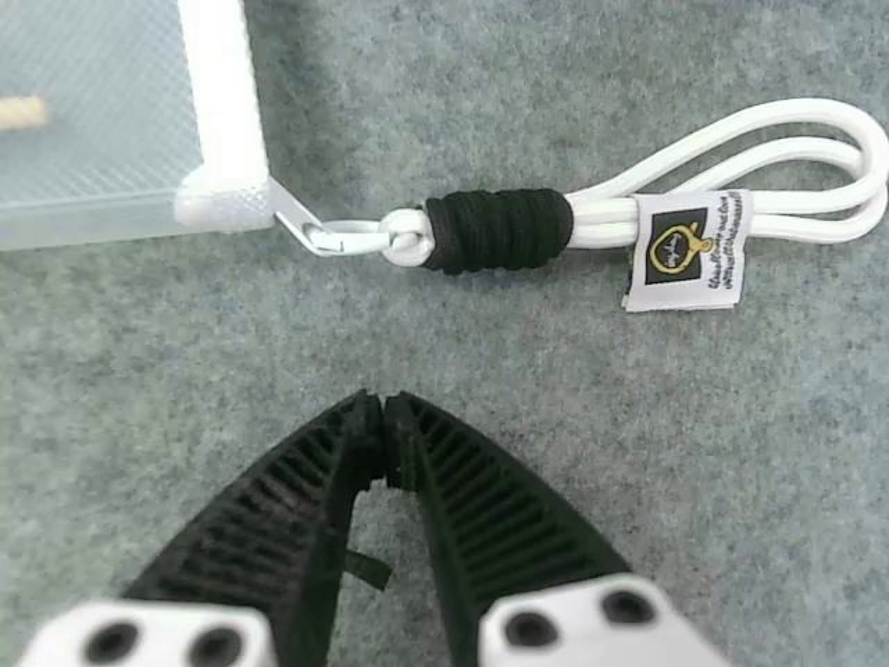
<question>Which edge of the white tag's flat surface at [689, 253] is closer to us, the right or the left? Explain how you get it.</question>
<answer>Normal (right, down, forward): (0.09, 0.32, -0.94)
Result: left</answer>
